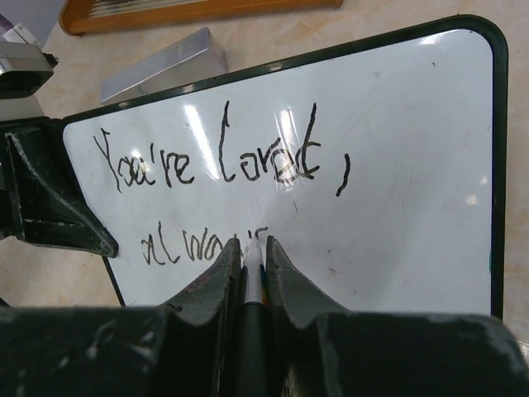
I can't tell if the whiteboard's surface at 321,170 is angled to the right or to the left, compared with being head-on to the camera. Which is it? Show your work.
Normal (right, down, forward): (-0.37, 0.34, -0.86)
Result: To the left

